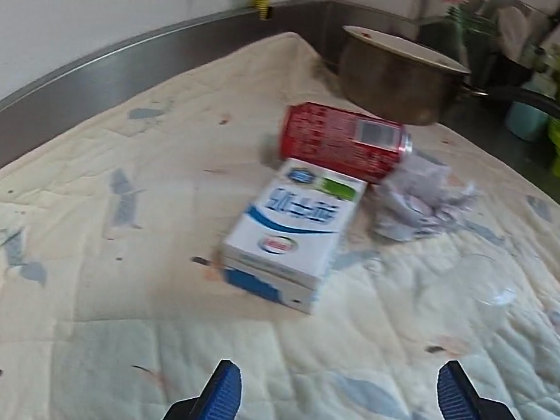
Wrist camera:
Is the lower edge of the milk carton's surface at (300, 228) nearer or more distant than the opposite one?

Nearer.

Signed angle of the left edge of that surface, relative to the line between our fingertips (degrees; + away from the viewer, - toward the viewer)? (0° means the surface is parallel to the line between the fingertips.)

-8

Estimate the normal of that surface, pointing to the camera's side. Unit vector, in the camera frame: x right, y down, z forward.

[0.04, -0.75, -0.65]

